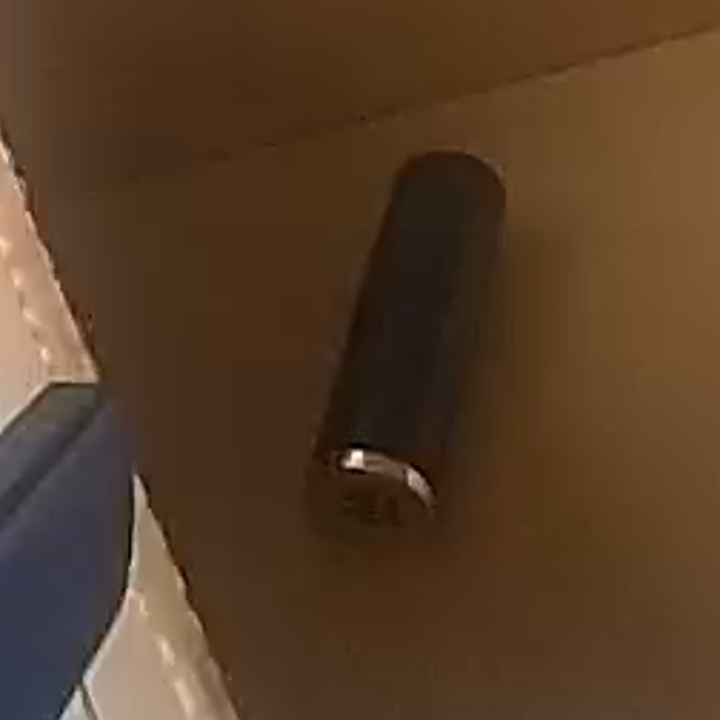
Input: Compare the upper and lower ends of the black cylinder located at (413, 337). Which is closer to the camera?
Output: lower
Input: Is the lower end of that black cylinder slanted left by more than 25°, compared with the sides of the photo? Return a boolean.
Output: false
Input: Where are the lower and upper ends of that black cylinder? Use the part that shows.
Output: (368, 523) and (458, 150)
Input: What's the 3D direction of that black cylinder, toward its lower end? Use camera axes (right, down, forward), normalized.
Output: x=-0.19, y=0.73, z=-0.65
